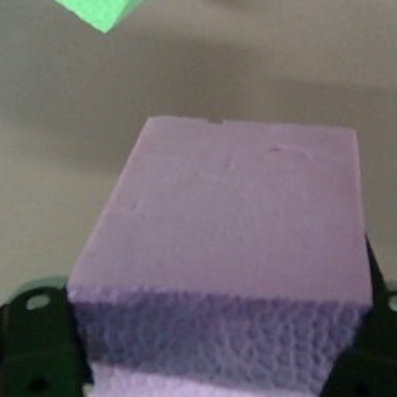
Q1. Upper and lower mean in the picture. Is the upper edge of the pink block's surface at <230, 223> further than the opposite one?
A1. Yes.

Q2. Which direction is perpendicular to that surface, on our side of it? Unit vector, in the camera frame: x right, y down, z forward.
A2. (-0.03, -0.79, -0.61)

